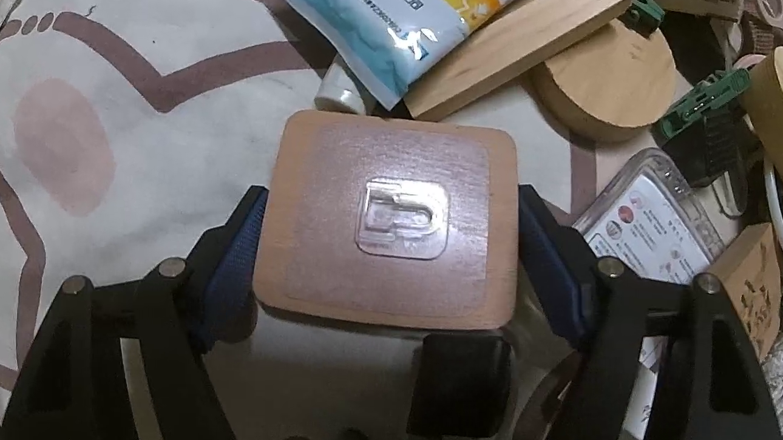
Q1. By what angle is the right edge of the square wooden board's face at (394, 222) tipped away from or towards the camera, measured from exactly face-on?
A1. 0 degrees.

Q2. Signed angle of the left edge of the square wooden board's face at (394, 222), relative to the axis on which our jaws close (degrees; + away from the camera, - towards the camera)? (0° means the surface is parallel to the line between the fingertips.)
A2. 2

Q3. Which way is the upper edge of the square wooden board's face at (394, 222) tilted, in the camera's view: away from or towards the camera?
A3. Away.

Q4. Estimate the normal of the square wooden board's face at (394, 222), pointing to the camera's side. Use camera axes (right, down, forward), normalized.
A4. [-0.01, -0.16, -0.99]

